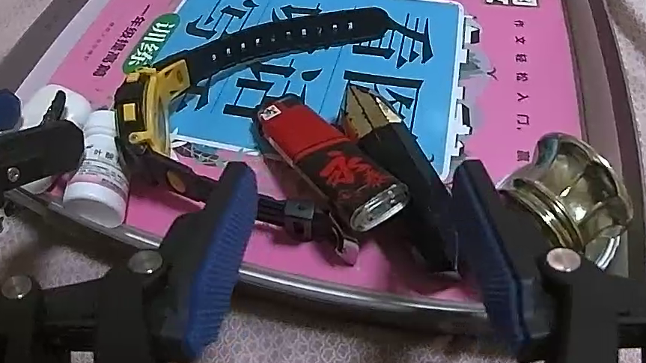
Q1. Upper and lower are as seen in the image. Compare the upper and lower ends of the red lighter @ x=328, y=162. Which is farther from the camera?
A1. The upper end.

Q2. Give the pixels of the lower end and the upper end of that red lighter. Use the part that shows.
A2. x=389, y=222 and x=267, y=100

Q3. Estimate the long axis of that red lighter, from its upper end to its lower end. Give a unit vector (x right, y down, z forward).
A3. (0.50, 0.54, -0.68)

